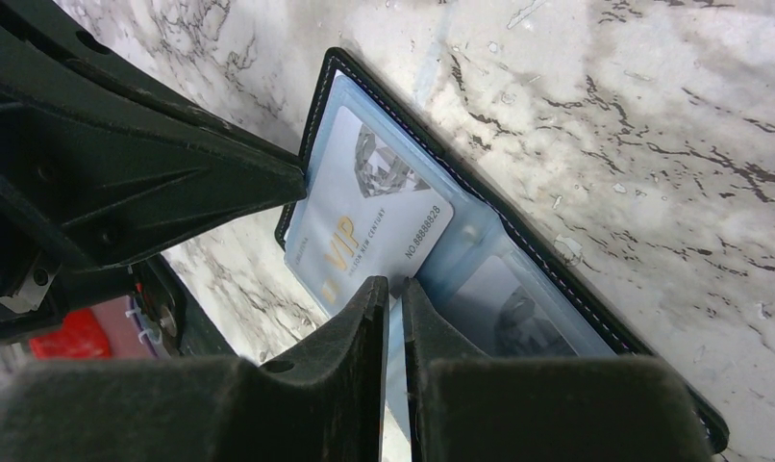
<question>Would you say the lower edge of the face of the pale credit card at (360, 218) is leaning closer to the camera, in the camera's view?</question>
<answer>nope</answer>
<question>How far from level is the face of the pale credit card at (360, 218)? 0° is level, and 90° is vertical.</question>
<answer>1 deg</answer>
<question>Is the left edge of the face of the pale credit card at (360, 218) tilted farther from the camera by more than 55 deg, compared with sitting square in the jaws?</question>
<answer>nope</answer>
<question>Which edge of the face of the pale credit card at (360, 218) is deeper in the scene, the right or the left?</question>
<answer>left</answer>
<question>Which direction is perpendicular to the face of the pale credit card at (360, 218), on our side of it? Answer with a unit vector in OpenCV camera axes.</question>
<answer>x=-0.68, y=0.25, z=-0.69</answer>
